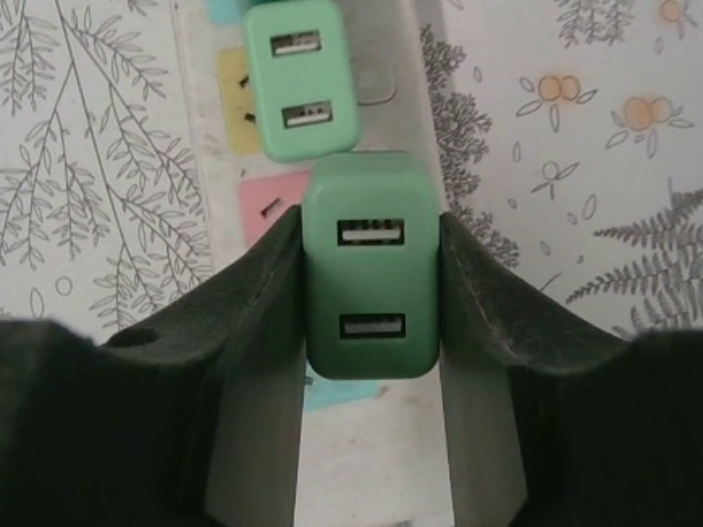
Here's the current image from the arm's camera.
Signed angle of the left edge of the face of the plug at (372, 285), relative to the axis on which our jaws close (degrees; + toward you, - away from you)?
6
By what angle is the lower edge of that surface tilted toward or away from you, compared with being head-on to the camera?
17° away
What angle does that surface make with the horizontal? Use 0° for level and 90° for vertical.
5°
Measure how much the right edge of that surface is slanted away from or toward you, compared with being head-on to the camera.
5° away
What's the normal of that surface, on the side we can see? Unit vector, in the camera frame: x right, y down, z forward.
[0.05, 0.27, -0.96]
